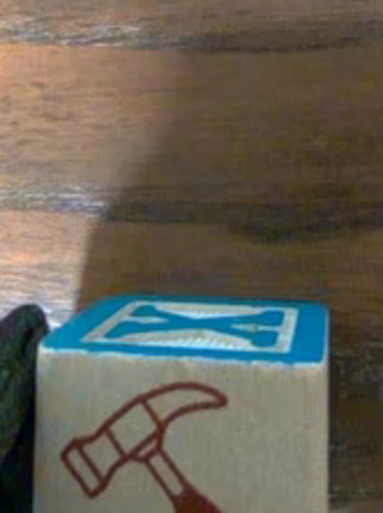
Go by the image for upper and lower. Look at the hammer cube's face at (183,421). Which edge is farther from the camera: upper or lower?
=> lower
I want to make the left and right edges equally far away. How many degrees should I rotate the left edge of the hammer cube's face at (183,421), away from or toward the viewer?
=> turn it toward the viewer by 7°
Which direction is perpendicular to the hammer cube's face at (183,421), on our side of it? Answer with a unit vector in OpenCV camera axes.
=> (-0.11, 0.20, -0.97)
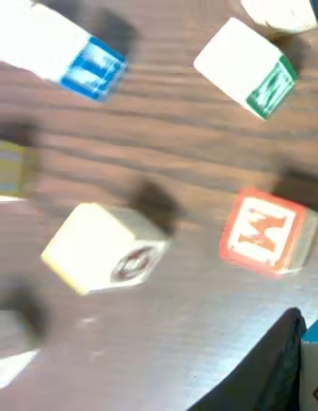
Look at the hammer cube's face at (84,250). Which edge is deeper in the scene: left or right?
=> left
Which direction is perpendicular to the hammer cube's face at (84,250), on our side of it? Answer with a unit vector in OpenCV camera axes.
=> (-0.55, -0.17, -0.82)
